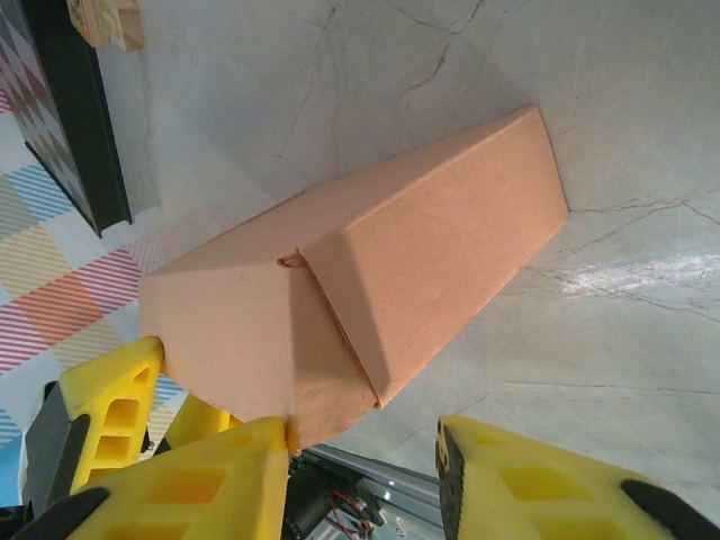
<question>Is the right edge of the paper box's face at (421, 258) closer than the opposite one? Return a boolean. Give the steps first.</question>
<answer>Normal (right, down, forward): [0.59, -0.05, -0.80]
Result: false</answer>
